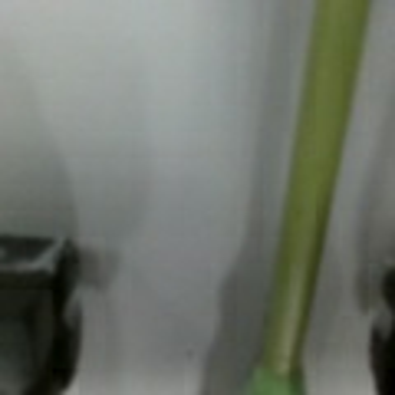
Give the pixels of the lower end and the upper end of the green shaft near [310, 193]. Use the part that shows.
[279, 373] and [345, 0]
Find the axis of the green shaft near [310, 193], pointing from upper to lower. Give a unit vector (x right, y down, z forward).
(-0.10, 0.95, 0.29)
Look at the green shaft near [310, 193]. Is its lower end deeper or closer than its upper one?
deeper
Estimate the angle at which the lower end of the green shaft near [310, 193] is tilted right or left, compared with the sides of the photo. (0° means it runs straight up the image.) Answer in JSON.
{"direction": "left", "degrees": 10}
